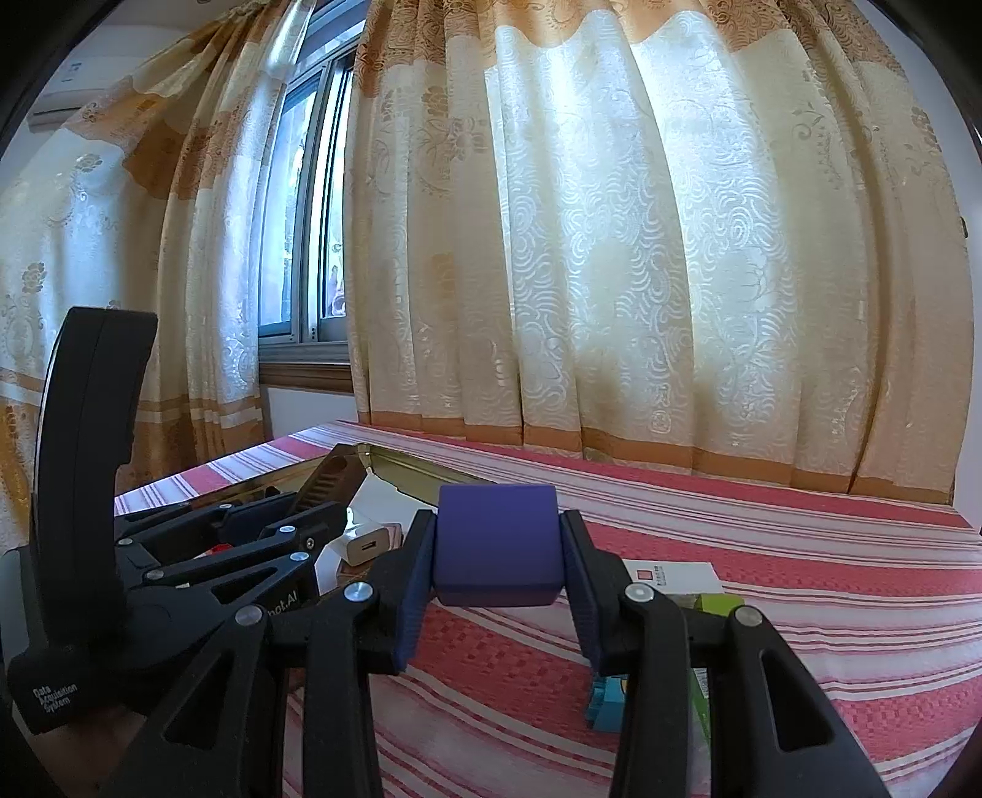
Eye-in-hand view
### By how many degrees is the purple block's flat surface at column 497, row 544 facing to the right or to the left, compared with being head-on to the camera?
2 deg left

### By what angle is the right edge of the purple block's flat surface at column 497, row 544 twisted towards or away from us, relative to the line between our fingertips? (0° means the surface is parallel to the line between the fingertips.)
2 deg towards

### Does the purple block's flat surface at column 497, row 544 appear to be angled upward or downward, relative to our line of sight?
Up

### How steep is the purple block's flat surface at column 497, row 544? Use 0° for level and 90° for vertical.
30 deg

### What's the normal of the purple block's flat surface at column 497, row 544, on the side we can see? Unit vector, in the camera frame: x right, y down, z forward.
(-0.04, -0.75, -0.66)

